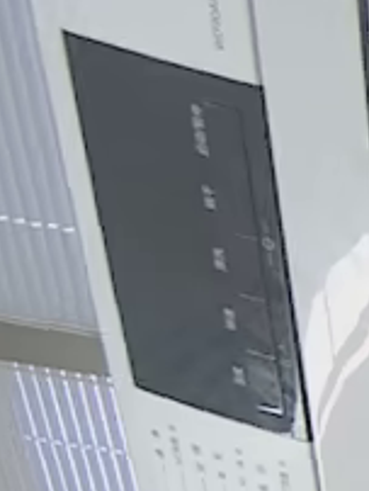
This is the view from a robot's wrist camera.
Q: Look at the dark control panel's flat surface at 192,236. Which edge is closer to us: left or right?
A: right
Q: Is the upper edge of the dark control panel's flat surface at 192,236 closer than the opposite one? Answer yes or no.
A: yes
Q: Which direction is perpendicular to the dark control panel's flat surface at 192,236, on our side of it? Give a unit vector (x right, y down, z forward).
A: [-0.66, 0.36, -0.65]
